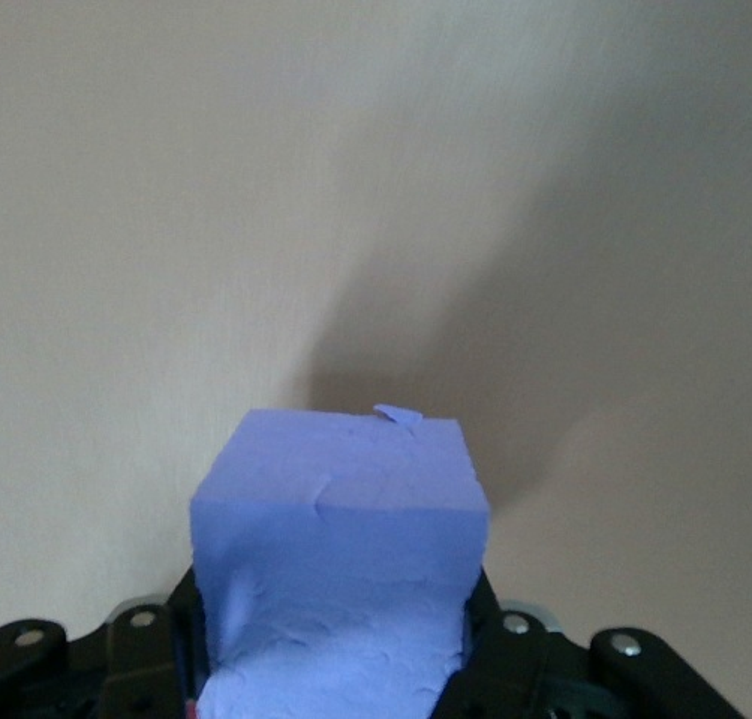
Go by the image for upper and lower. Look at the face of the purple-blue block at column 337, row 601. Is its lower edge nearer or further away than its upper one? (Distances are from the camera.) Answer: further away
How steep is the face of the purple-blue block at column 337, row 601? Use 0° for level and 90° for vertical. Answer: 4 degrees
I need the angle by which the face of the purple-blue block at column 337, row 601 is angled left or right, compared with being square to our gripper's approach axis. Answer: 1 degree right
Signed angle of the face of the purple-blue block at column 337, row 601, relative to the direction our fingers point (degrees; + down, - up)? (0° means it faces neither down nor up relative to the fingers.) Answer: 5
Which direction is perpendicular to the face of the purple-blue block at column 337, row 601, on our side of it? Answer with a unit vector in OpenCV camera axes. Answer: x=0.02, y=0.16, z=-0.99
